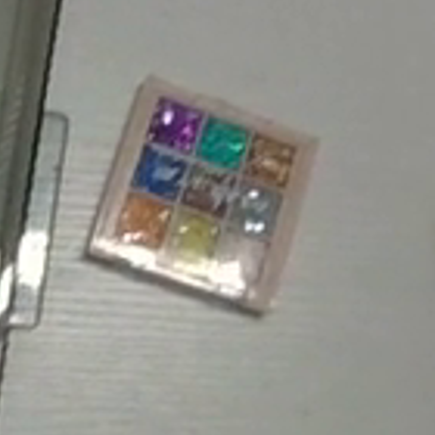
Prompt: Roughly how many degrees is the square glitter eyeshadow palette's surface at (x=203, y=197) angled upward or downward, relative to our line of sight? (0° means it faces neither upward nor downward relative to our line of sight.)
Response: Upward by 13 degrees.

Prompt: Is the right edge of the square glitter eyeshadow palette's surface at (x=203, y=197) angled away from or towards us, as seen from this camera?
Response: Away from us.

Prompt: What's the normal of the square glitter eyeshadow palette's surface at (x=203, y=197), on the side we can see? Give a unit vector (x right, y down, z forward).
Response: [0.28, -0.20, -0.94]

